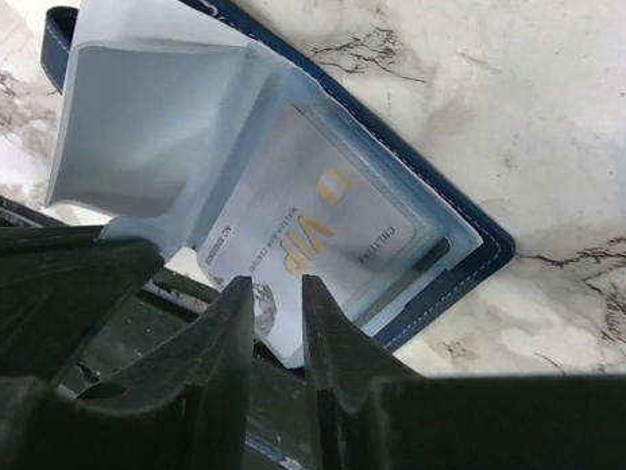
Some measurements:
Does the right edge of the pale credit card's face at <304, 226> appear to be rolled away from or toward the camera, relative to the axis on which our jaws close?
toward the camera
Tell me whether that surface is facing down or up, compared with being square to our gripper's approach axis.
up
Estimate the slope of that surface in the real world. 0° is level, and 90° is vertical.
7°
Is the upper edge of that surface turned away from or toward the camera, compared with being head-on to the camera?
toward the camera
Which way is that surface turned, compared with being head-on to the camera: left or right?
left
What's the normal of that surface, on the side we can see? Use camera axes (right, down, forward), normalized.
[-0.56, 0.34, -0.75]
